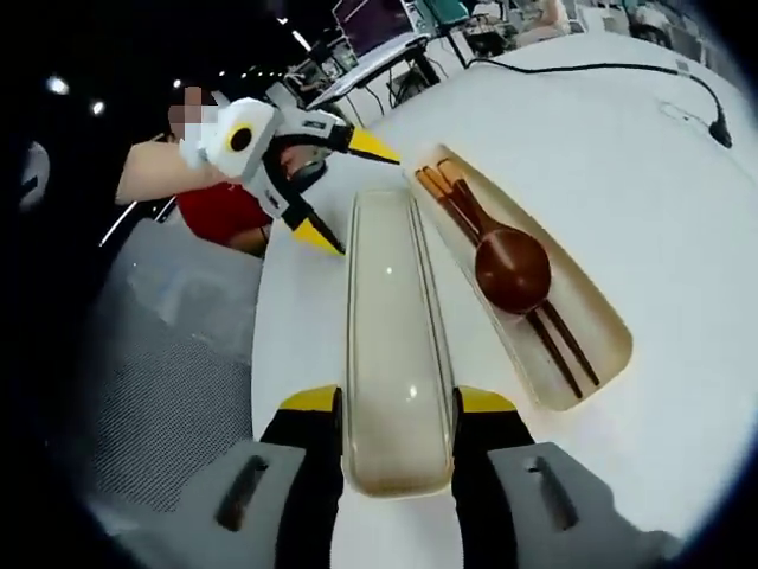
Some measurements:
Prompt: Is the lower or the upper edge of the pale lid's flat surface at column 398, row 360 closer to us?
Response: Lower

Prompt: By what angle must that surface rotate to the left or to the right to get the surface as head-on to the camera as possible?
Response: Turn it 6 degrees right

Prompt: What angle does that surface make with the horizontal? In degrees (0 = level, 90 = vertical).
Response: 26 degrees

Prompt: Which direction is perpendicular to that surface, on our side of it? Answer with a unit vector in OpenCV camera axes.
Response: [-0.16, -0.62, -0.77]

